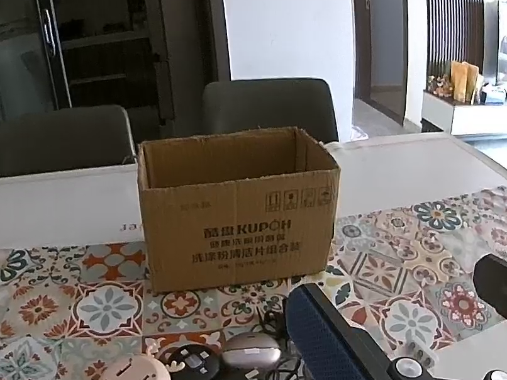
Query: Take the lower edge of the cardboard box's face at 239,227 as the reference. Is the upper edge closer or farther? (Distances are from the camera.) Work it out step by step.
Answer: Normal (right, down, forward): [0.23, 0.48, -0.85]
Result: closer
